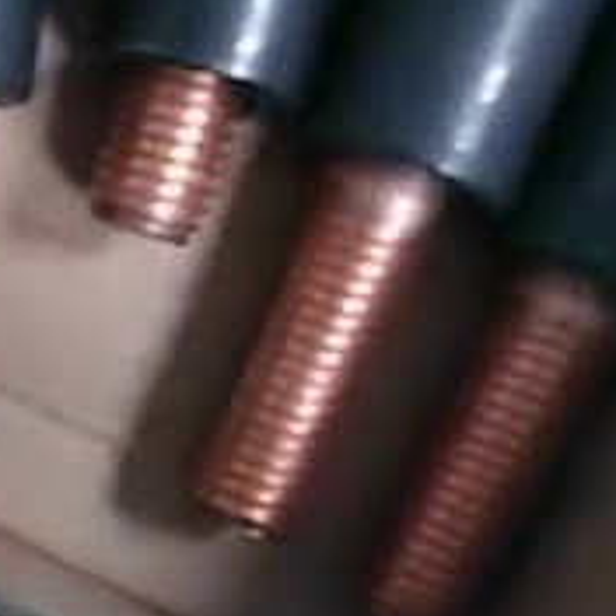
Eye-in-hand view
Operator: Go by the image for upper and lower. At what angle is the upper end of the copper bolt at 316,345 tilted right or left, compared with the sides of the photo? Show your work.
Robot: Ends: upper 406,163; lower 230,521
Result: right by 26 deg
